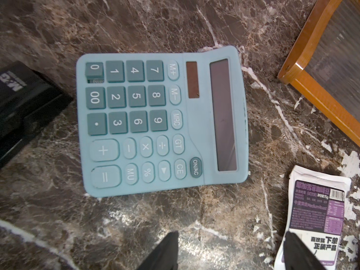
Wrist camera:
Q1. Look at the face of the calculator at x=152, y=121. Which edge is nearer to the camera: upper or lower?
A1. lower

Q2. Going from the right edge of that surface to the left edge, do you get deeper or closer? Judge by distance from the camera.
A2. deeper

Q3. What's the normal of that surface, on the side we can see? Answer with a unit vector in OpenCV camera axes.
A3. (-0.14, -0.09, -0.99)

